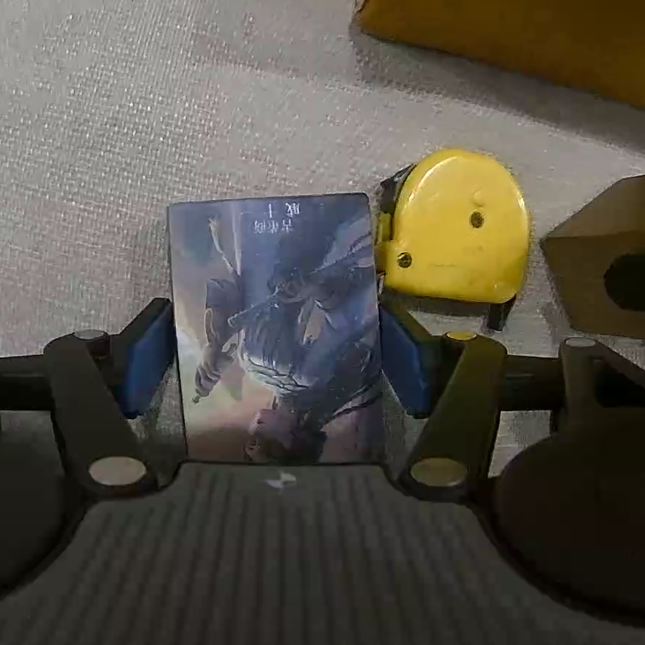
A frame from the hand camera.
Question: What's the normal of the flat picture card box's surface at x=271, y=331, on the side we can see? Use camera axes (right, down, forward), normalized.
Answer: (0.19, 0.08, -0.98)

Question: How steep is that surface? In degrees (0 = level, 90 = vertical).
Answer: 6 deg.

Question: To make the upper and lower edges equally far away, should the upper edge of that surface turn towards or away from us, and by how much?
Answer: Turn it away from us by 6 deg.

